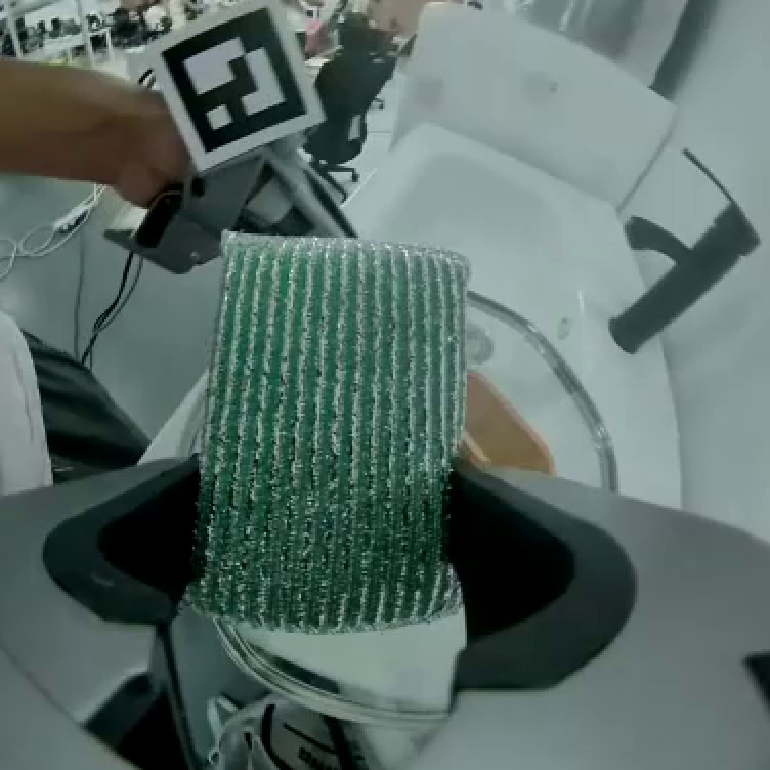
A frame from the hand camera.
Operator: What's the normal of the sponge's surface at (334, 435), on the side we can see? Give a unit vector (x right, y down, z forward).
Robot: x=0.21, y=-0.08, z=-0.98
